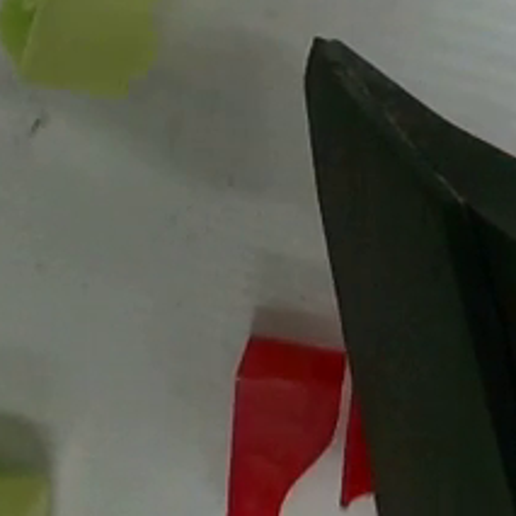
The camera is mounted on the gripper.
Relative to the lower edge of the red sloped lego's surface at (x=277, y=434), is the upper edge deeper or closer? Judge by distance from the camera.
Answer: Closer
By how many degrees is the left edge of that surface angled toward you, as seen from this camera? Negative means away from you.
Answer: -6
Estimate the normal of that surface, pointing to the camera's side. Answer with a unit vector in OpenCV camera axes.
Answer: (-0.10, 0.33, -0.94)
